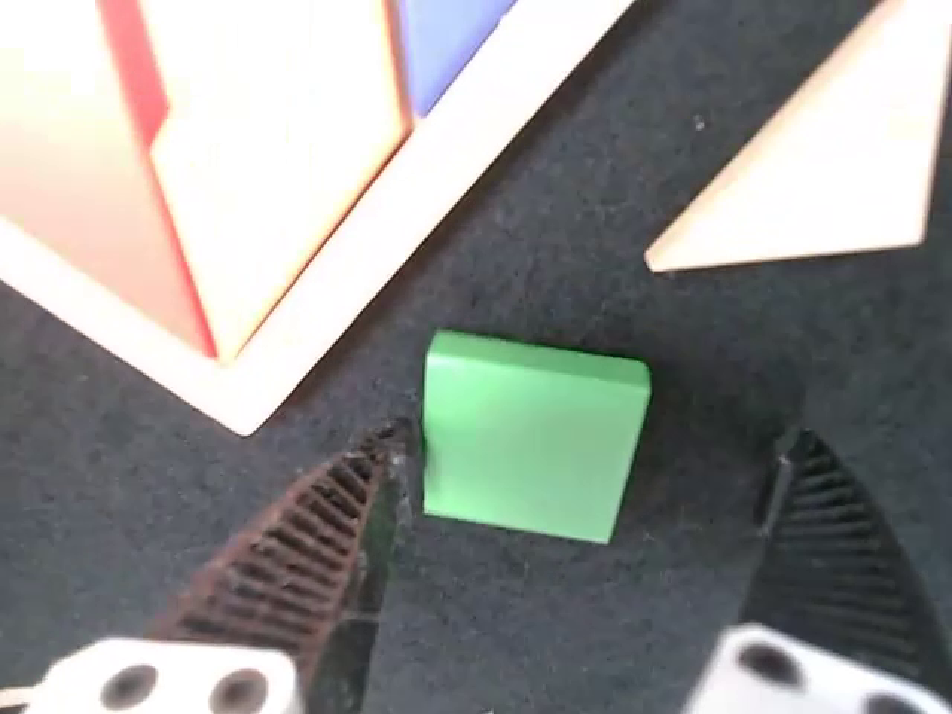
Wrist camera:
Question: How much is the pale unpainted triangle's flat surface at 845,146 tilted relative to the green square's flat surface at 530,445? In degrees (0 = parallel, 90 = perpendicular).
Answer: 3°.

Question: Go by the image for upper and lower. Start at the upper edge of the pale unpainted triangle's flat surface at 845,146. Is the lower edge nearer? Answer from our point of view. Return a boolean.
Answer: False

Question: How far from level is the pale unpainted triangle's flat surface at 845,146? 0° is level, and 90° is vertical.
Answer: 4°.

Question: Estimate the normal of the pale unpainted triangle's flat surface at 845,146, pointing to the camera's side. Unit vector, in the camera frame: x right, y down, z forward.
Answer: (-0.12, 0.47, -0.87)

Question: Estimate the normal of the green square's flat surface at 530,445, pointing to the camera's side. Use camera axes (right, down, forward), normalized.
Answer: (-0.12, 0.52, -0.85)

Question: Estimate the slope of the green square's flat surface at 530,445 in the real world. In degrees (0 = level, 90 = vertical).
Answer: 3°.

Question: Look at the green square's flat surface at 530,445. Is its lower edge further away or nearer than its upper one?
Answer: Further away.

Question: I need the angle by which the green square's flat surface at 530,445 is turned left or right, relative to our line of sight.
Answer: Left by 4°.

